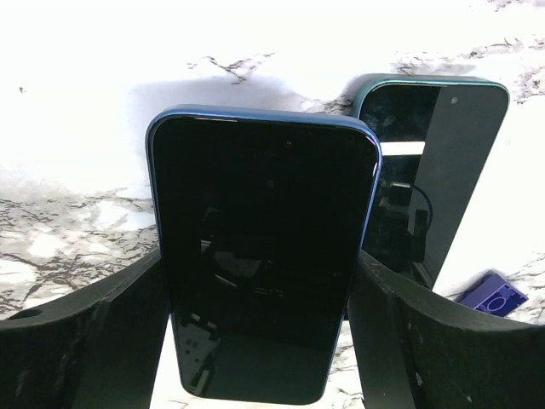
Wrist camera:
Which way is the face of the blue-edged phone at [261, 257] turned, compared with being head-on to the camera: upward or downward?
downward
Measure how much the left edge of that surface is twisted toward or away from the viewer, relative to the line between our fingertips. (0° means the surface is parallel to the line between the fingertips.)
2° away from the viewer
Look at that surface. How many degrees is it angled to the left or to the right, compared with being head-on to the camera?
4° to the left
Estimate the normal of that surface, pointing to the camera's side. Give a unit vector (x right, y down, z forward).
[-0.04, 0.46, -0.89]
